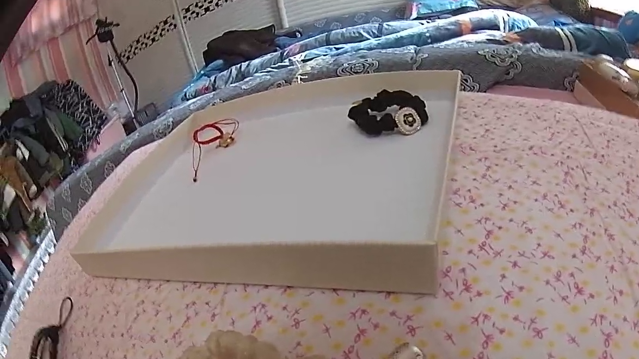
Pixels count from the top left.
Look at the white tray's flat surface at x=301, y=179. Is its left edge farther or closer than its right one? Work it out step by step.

Normal (right, down, forward): (-0.28, -0.80, -0.53)
Result: Farther

